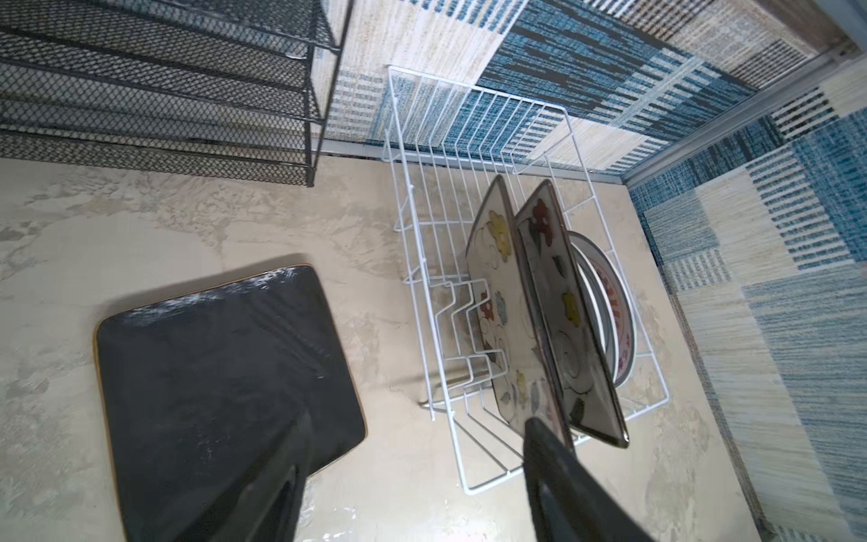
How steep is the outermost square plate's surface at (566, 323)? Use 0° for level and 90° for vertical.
67 deg

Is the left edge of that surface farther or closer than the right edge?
Farther

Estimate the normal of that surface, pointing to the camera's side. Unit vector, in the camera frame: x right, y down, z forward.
x=-0.98, y=0.15, z=-0.11

